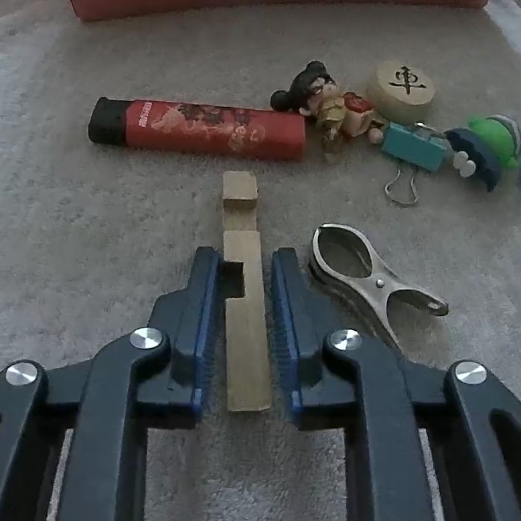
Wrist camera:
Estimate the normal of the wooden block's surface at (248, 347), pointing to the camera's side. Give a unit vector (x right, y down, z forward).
x=0.02, y=-0.29, z=-0.96
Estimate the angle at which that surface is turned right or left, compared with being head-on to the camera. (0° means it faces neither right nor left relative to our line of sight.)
0 deg
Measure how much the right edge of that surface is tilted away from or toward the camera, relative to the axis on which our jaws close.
2 deg toward
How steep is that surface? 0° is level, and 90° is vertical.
7 deg
